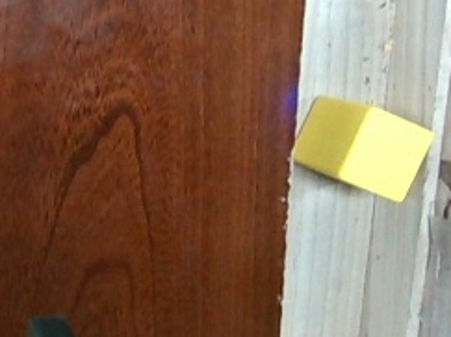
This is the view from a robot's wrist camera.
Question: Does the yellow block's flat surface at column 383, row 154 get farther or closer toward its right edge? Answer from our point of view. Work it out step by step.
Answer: Normal (right, down, forward): x=0.52, y=0.27, z=-0.81
Result: Farther

